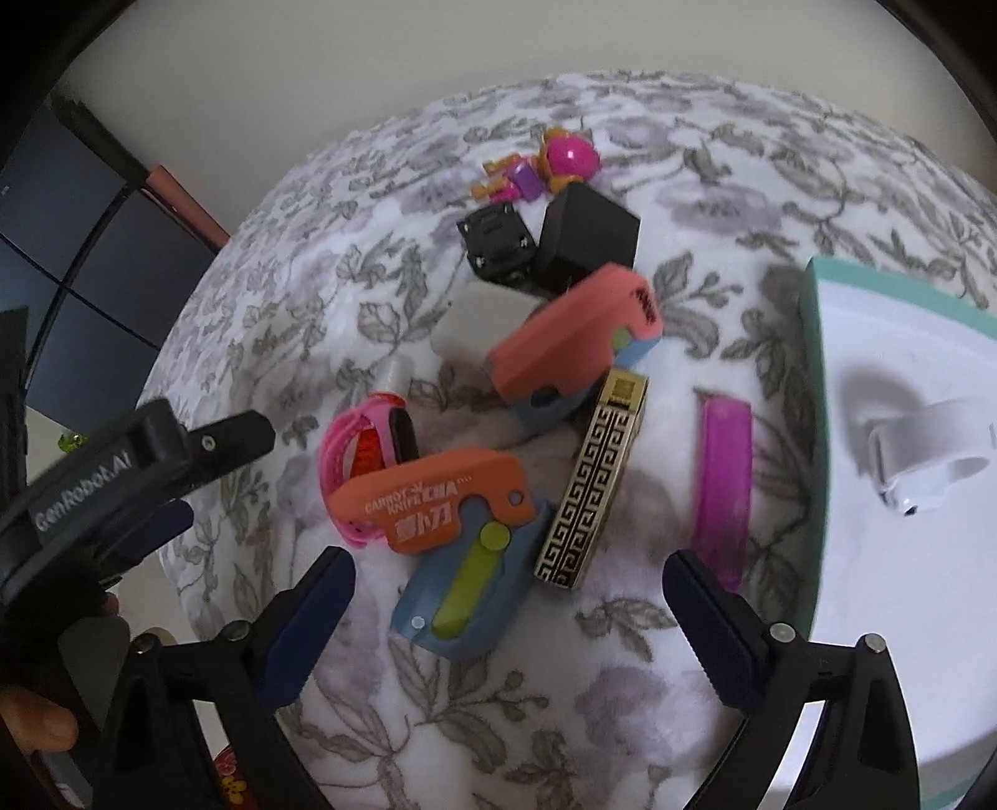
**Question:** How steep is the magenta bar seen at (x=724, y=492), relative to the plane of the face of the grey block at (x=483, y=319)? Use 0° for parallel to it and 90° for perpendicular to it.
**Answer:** 0 deg

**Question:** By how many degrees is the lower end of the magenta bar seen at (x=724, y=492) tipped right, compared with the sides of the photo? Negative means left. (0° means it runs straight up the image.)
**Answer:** -2

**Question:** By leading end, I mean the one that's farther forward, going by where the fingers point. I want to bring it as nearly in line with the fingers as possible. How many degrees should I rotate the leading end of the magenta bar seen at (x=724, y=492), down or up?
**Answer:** turn it down by 57 deg

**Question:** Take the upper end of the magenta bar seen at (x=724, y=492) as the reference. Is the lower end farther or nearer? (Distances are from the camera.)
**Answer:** nearer

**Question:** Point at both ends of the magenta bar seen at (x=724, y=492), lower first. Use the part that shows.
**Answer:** (x=715, y=590) and (x=723, y=393)

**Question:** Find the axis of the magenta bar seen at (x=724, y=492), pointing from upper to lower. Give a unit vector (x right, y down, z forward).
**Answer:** (-0.19, 0.91, -0.38)

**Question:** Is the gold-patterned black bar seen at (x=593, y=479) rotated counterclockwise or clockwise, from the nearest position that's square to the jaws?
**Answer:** clockwise

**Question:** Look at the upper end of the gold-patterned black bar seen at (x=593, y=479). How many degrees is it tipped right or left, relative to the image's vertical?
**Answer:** right by 20 deg

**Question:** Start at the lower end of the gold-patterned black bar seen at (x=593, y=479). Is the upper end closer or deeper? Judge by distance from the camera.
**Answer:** deeper

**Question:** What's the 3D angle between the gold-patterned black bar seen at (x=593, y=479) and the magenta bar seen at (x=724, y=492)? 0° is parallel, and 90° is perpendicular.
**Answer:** 13 deg

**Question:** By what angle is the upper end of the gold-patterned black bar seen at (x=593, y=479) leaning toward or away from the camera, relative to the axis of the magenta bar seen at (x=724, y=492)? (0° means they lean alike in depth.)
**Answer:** toward by 4 deg

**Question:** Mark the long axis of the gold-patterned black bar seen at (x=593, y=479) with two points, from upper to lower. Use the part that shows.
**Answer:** (x=630, y=370) and (x=551, y=585)

